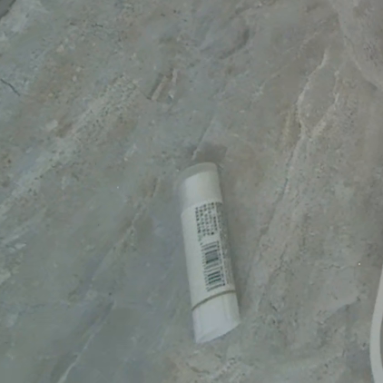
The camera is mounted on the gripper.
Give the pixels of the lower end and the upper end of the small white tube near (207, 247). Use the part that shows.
(217, 337) and (197, 164)
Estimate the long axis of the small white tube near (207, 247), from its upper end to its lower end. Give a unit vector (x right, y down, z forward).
(0.19, 0.92, -0.34)
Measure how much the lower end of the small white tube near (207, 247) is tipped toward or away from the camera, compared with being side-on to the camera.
Toward the camera by 16°.
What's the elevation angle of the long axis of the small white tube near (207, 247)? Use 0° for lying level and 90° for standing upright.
0°.
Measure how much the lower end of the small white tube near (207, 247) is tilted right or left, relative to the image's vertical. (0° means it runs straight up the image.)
Right by 6°.
